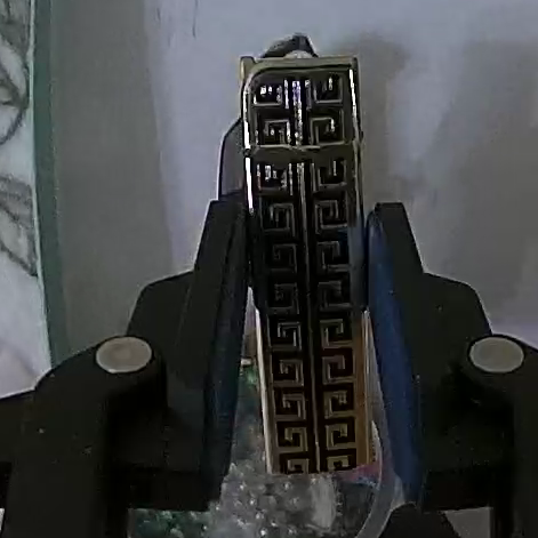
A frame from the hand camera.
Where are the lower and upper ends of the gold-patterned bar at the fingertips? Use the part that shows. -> (324, 473) and (295, 54)
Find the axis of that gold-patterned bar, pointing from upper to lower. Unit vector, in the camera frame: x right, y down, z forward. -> x=0.07, y=0.97, z=0.24
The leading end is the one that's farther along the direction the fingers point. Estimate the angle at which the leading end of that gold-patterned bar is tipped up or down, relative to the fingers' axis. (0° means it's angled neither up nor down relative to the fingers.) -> Up by 70 degrees
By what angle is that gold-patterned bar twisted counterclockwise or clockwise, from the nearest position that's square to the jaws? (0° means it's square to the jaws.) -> Counterclockwise by 4 degrees
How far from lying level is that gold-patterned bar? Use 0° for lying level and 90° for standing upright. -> 25 degrees
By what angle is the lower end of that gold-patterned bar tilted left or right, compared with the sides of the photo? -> Right by 4 degrees
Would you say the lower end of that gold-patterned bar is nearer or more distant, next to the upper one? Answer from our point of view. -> More distant
